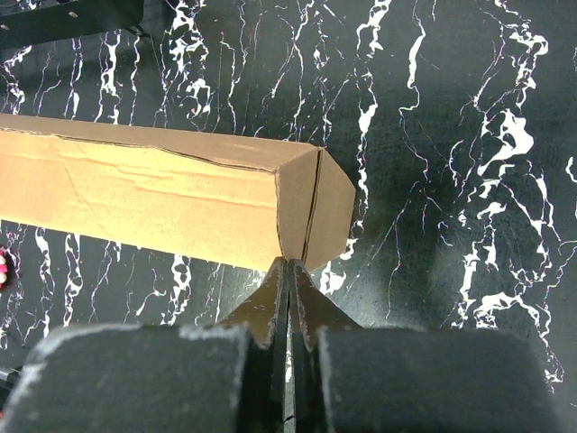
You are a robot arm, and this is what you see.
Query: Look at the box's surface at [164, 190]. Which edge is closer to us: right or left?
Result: the right edge
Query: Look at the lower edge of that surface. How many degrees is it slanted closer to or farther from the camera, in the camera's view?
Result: 5° farther from the camera
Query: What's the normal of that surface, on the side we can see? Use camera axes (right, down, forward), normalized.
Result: x=-0.32, y=0.12, z=-0.94
